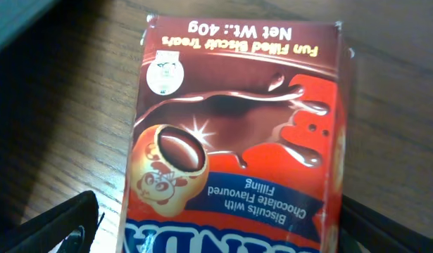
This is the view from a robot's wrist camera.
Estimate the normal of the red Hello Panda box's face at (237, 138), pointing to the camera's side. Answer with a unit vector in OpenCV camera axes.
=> (-0.05, -0.06, -1.00)
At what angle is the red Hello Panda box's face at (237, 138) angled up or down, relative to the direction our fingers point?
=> 28 deg up
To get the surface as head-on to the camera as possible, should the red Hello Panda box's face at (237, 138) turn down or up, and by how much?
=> Turn it 1 deg down
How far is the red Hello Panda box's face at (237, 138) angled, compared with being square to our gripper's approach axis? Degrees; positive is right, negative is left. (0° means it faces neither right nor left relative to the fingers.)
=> -6
